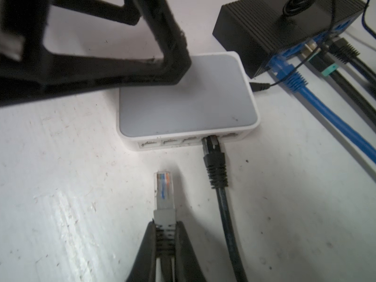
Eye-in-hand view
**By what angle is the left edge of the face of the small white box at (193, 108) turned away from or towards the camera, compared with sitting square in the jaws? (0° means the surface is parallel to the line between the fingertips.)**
2° towards the camera

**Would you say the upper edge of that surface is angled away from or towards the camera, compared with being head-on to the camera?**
away from the camera

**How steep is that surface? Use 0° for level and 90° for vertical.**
0°

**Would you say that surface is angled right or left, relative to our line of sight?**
right

